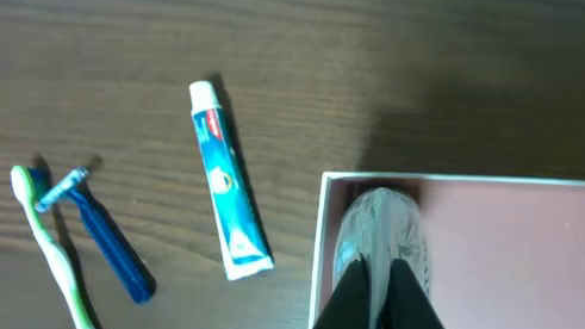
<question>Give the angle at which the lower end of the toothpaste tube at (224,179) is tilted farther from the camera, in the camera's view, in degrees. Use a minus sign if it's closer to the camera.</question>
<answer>-6</answer>
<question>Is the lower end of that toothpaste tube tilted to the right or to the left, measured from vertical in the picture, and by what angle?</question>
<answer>Right by 15°.</answer>
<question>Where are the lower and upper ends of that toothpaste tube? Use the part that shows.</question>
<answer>(249,275) and (198,81)</answer>
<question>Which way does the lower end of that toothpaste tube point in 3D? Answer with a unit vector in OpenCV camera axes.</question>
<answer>x=0.26, y=0.96, z=-0.10</answer>
